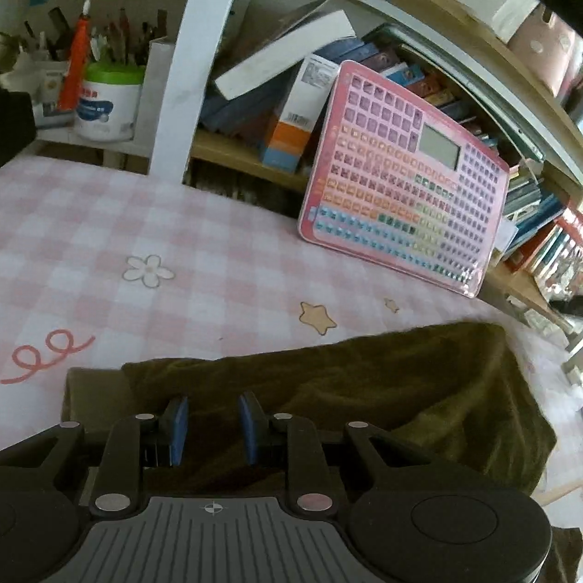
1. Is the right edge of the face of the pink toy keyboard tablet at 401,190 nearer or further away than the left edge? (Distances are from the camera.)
further away
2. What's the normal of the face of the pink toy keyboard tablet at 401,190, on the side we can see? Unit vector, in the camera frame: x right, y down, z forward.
(0.31, 0.31, -0.90)
